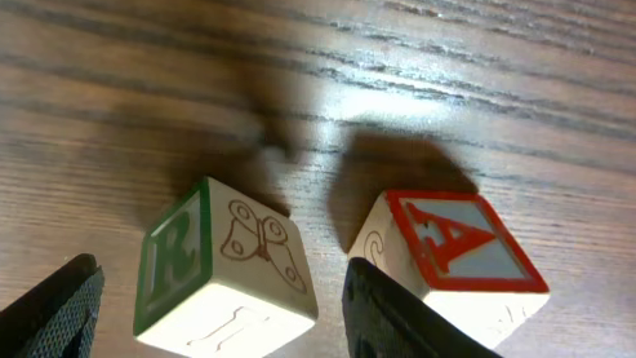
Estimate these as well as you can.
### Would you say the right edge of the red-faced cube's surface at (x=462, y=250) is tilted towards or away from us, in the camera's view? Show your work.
Normal (right, down, forward): (0.25, -0.71, -0.66)
Result: away

